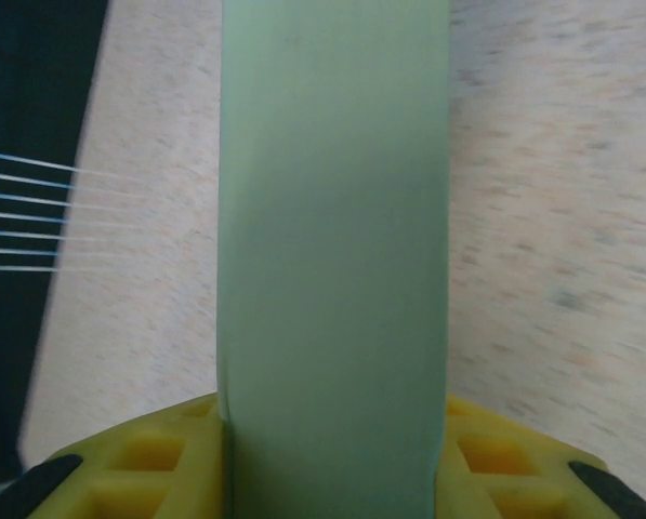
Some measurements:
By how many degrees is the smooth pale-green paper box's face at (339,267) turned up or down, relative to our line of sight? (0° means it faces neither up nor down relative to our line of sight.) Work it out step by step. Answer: Normal (right, down, forward): x=-0.10, y=0.00, z=-0.99
Result: down by 1 degree
